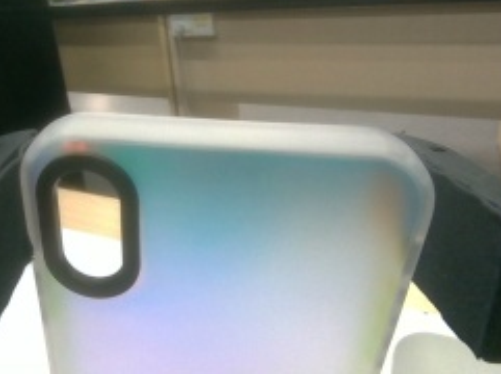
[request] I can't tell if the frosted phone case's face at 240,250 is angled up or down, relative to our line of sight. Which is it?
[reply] down
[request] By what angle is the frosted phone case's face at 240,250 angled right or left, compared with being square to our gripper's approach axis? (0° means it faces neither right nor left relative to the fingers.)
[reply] left by 5 degrees
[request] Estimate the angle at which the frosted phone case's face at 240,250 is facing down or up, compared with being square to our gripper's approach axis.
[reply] down by 2 degrees
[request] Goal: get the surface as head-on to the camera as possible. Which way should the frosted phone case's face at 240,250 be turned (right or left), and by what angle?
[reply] turn it left by 4 degrees
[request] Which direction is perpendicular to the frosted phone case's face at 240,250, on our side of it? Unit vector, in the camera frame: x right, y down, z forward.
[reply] x=0.08, y=0.46, z=-0.89
